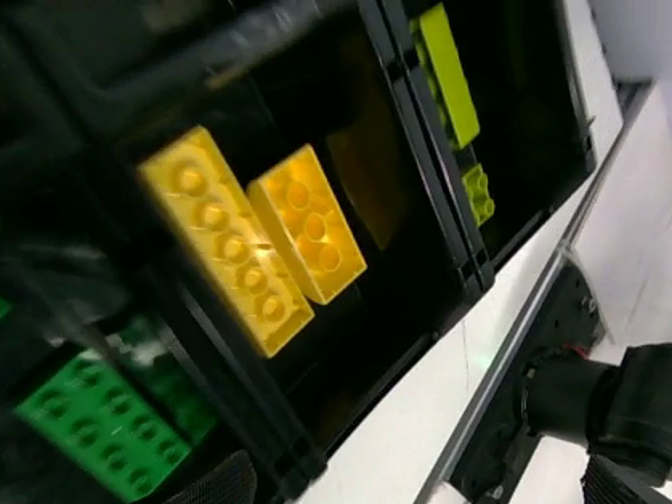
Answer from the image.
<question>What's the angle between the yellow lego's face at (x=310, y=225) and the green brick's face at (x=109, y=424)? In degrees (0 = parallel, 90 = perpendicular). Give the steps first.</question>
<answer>Normal (right, down, forward): (0.53, 0.09, -0.85)
Other normal: (0.62, 0.08, -0.78)
Result: 7 deg</answer>
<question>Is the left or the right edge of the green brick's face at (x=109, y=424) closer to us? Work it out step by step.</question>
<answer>Normal (right, down, forward): (0.62, 0.08, -0.78)
Result: the left edge</answer>
